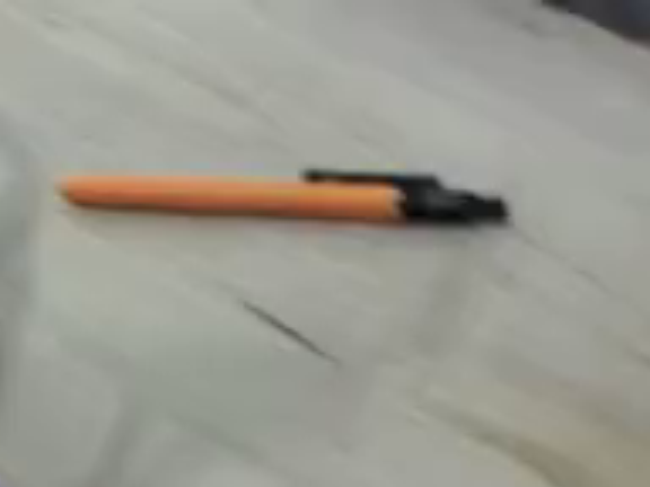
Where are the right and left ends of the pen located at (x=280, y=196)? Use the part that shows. (x=508, y=201) and (x=62, y=191)
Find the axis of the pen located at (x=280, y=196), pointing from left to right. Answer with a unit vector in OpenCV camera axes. [0.99, 0.05, -0.13]
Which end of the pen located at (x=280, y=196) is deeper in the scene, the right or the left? Left
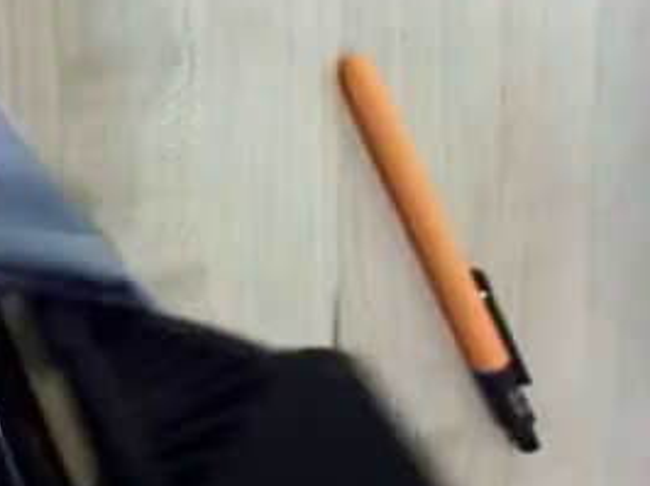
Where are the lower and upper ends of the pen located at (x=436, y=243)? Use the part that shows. (x=538, y=449) and (x=343, y=55)
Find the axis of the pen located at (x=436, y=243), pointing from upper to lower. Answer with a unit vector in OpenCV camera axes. [0.39, 0.86, 0.34]
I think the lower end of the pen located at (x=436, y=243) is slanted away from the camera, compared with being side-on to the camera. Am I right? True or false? True
